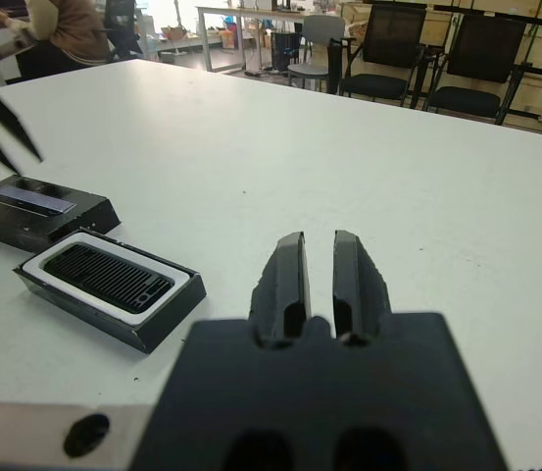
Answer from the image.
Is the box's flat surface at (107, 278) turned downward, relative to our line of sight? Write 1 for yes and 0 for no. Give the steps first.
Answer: Normal (right, down, forward): (-0.07, -0.79, -0.61)
Result: 0
